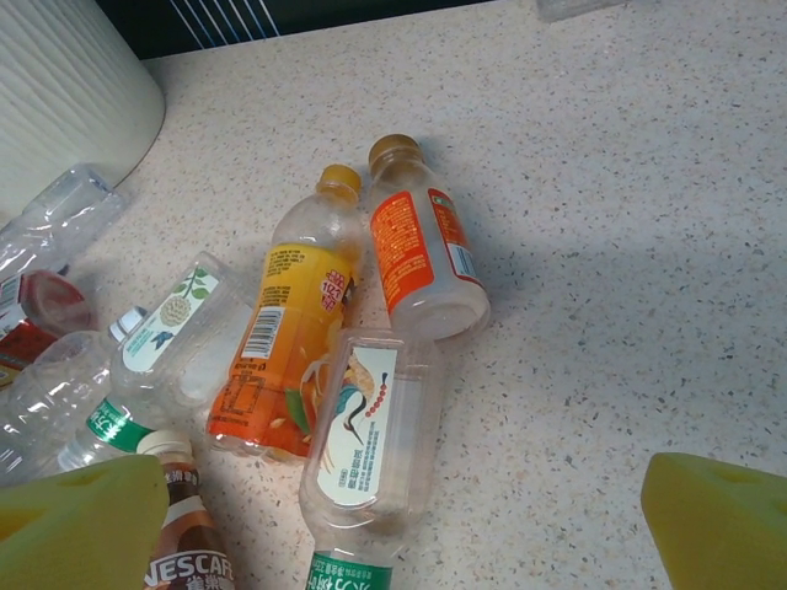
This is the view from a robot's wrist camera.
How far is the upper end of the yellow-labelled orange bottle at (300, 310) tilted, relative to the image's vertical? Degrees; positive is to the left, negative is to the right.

-19

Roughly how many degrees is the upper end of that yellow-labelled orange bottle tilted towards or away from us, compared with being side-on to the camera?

25 degrees away.

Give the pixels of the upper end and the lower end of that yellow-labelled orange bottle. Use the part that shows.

(349, 168) and (251, 458)

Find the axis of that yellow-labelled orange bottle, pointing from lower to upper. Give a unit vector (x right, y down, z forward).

[0.21, -0.86, 0.46]

